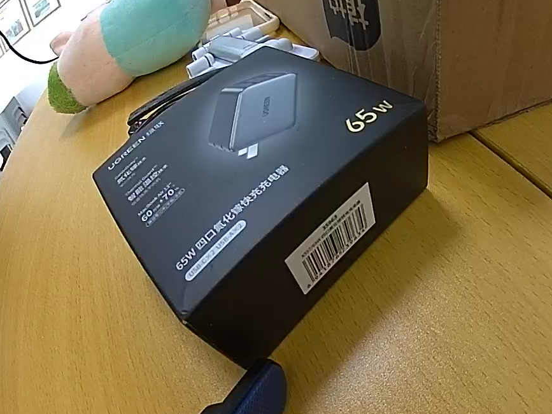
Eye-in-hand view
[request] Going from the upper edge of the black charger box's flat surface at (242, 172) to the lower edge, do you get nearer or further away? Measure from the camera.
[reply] nearer
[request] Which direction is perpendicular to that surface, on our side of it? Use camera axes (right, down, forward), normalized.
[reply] [-0.33, -0.61, -0.72]
